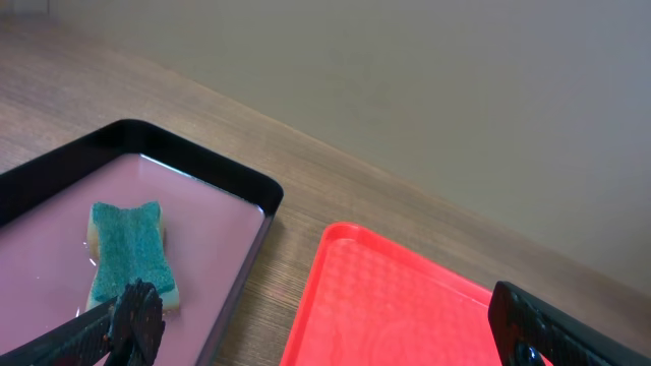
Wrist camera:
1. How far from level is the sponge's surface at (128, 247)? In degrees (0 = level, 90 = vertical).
8 deg
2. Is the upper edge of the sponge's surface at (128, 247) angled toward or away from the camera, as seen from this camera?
away from the camera
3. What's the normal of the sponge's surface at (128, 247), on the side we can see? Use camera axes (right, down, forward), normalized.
x=0.35, y=-0.73, z=-0.59
